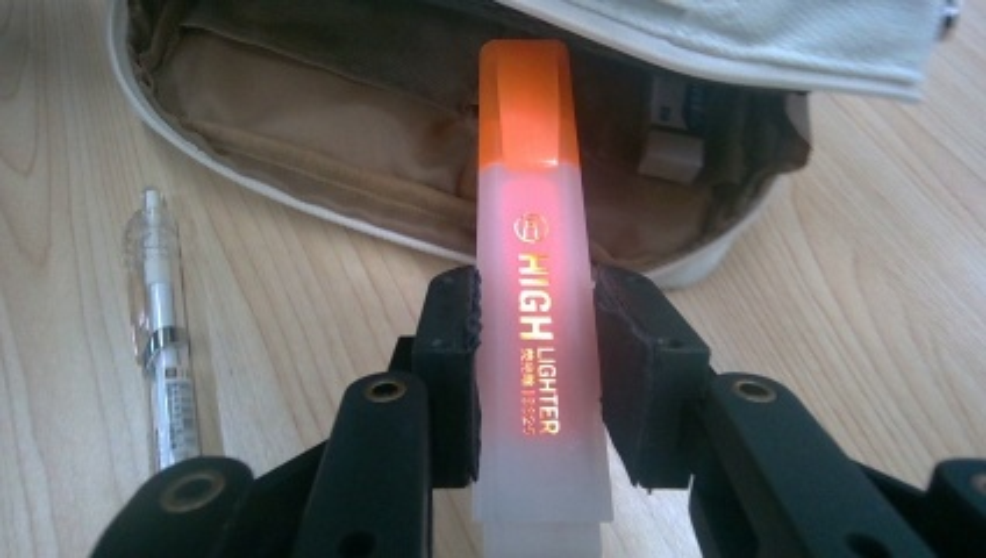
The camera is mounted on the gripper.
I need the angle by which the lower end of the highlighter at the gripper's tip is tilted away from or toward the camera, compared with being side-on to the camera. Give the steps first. Ends: lower (547, 554); upper (524, 38)
Axis, upper to lower (right, down, forward): x=0.01, y=0.94, z=-0.35
Result: 24° toward
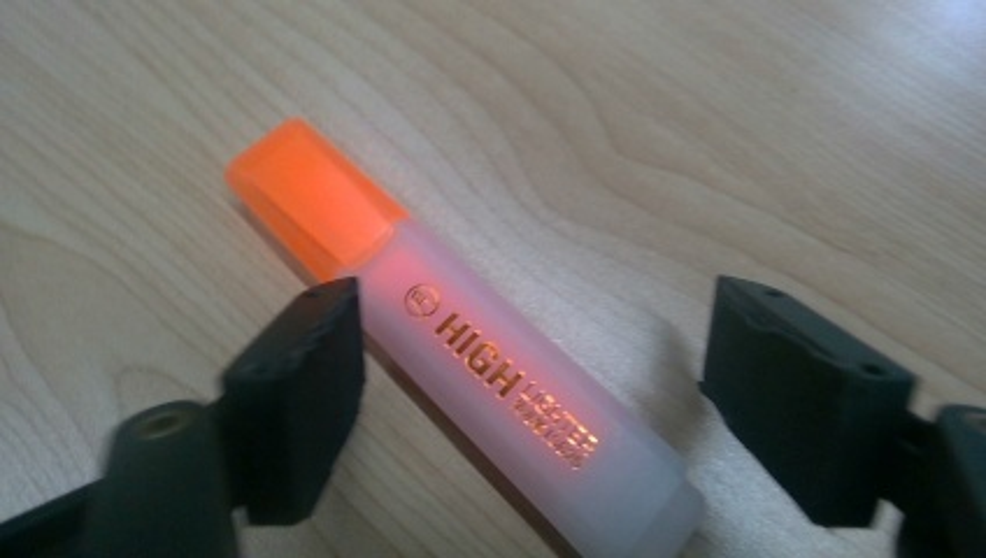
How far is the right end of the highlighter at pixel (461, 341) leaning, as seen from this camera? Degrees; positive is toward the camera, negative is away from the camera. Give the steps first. Ends: right (676, 550); left (256, 140)
Axis, left to right (right, down, forward): x=0.72, y=0.65, z=-0.26
Result: 17
